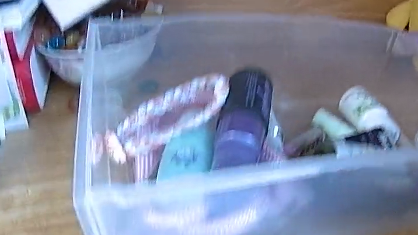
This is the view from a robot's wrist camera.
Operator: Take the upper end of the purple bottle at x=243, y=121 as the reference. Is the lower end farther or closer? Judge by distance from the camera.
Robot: Closer
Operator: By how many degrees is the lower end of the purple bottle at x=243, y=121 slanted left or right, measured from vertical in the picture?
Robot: 14 degrees left
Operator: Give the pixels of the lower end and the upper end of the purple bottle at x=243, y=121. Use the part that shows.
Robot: x=230, y=174 and x=256, y=69
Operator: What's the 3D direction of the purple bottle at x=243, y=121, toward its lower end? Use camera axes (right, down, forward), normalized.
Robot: x=-0.22, y=0.67, z=-0.71
